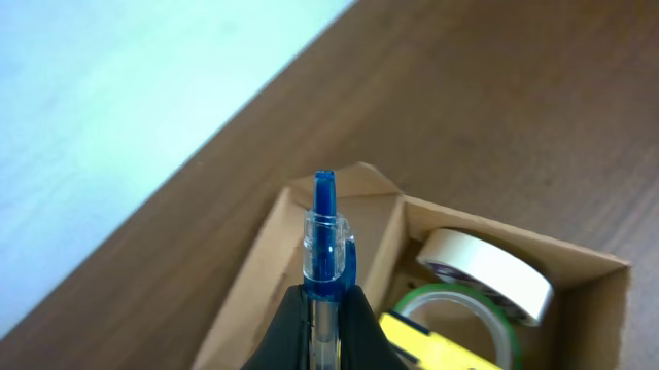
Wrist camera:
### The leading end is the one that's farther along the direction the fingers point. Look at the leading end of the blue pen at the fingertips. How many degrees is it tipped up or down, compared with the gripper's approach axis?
up by 65°

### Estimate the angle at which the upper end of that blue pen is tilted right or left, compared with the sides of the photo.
0°

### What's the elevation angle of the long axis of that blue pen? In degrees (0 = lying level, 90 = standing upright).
26°

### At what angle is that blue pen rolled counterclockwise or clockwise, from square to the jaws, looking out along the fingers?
counterclockwise by 1°

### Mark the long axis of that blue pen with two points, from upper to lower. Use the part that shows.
(x=326, y=171) and (x=328, y=369)

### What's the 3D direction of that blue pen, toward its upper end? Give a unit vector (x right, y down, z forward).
[-0.01, -1.00, -0.02]

